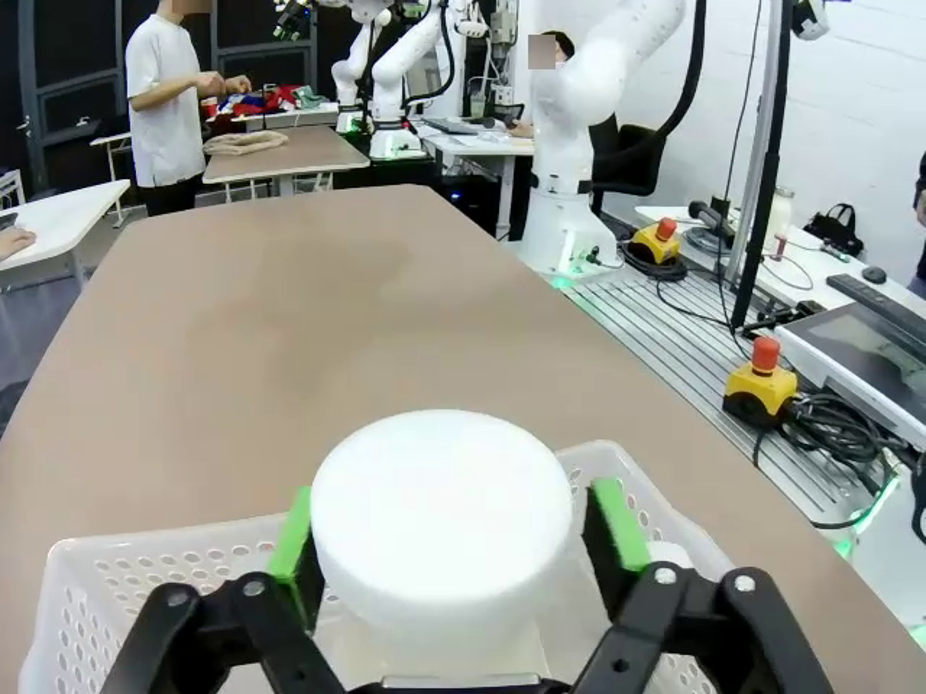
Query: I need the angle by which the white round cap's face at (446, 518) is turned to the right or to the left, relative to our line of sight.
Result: 3° left
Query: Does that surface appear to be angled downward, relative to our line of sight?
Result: no
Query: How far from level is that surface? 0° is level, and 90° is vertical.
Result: 6°
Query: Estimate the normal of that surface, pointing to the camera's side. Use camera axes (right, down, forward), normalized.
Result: x=-0.02, y=-0.82, z=-0.57
